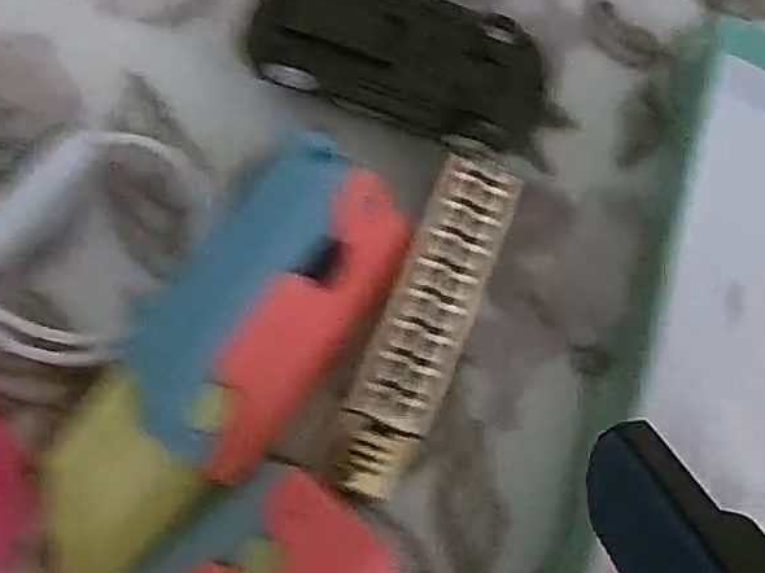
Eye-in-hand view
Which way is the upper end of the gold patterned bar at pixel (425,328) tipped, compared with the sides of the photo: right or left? right
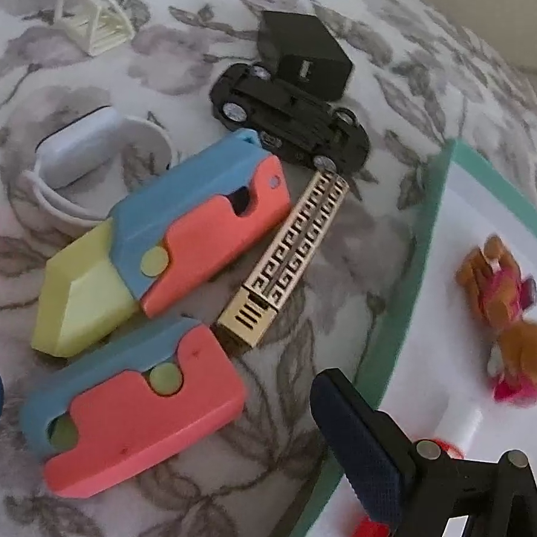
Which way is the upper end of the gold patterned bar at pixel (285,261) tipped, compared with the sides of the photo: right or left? right
